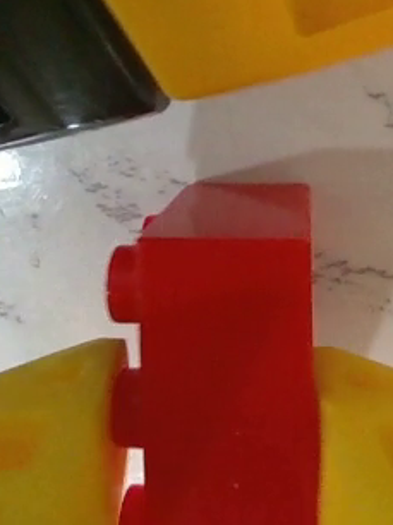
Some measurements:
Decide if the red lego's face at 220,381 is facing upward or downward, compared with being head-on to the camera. down
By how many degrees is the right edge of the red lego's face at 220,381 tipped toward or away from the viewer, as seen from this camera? 6° toward
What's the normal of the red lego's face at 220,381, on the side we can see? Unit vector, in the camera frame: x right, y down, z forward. x=-0.13, y=0.22, z=-0.97
